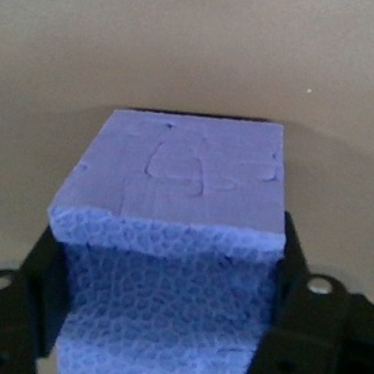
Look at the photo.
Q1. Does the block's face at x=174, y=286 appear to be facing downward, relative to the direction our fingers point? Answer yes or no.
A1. yes

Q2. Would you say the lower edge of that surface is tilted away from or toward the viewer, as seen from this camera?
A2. away from the viewer

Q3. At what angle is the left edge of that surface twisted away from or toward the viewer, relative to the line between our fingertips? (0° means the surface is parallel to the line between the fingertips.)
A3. away from the viewer by 4°

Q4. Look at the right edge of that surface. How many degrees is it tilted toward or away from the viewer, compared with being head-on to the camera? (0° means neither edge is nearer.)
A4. toward the viewer by 9°

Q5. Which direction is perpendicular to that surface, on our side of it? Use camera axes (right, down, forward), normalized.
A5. x=-0.11, y=0.49, z=-0.87

